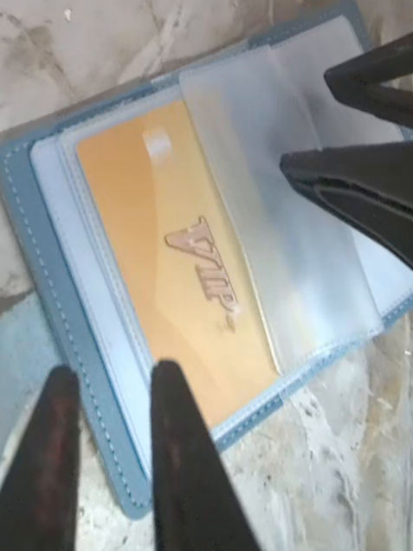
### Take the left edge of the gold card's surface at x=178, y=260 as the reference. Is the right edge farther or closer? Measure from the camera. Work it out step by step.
Normal (right, down, forward): (0.51, 0.01, -0.86)
Result: farther

